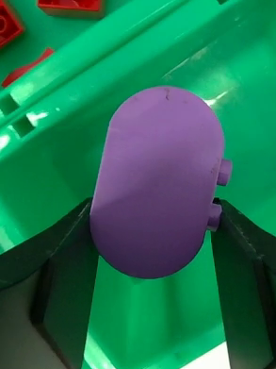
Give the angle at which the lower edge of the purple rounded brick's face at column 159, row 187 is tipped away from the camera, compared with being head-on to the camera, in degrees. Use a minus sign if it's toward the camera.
7

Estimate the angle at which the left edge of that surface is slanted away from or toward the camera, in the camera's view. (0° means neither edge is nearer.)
away from the camera by 1 degree

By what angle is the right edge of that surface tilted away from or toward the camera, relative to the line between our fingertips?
0 degrees

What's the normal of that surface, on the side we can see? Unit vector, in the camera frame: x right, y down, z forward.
x=-0.07, y=0.12, z=-0.99

